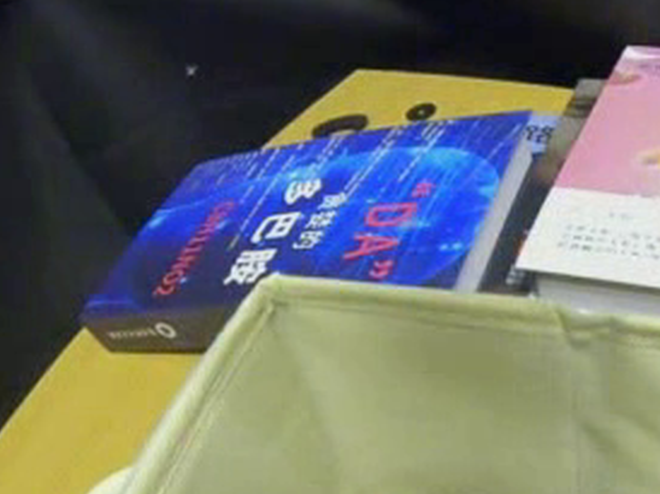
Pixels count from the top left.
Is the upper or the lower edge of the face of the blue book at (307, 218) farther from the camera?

the upper edge

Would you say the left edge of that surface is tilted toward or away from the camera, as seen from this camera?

away from the camera

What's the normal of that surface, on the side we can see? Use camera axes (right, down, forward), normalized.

x=-0.44, y=-0.70, z=-0.57

